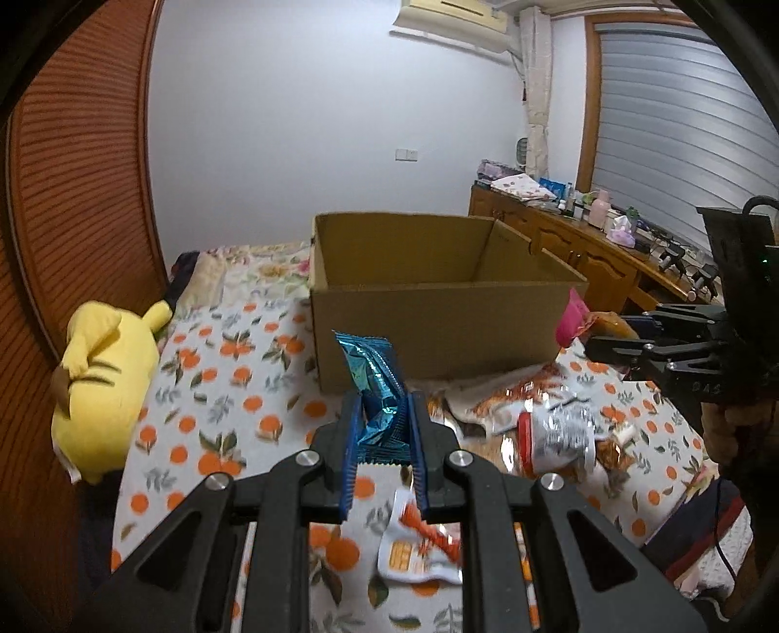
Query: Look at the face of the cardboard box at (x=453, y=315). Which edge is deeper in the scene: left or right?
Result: The right edge
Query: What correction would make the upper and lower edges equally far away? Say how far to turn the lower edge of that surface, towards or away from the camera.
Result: Turn it 39 degrees towards the camera
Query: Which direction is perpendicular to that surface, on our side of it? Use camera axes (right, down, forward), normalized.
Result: x=0.22, y=0.58, z=-0.78
